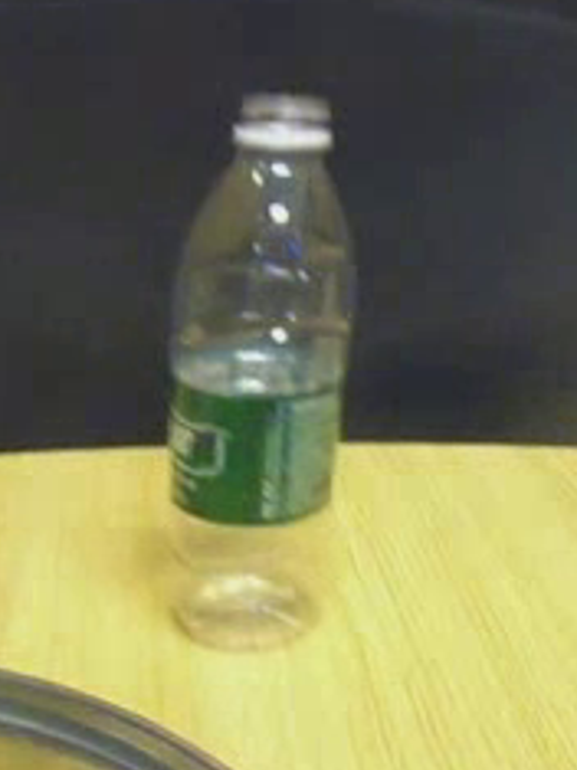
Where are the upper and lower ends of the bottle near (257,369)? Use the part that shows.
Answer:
(285,95) and (247,647)
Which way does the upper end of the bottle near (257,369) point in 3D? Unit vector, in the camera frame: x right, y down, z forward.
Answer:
[0.05, -0.99, -0.15]
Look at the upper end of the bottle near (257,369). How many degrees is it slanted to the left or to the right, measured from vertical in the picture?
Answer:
4° to the right
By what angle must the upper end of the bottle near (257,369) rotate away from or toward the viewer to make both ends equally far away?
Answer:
turn it 8° away from the viewer
